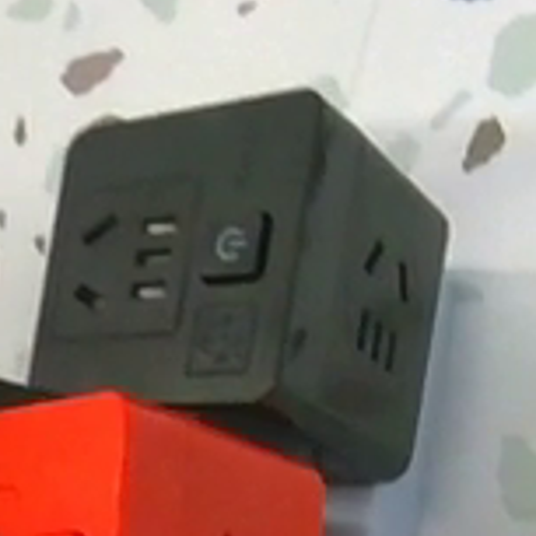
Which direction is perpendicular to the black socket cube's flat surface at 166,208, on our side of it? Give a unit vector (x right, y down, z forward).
[-0.49, -0.37, -0.79]
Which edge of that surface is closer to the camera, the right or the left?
Right.
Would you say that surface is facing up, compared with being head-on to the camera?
Yes.
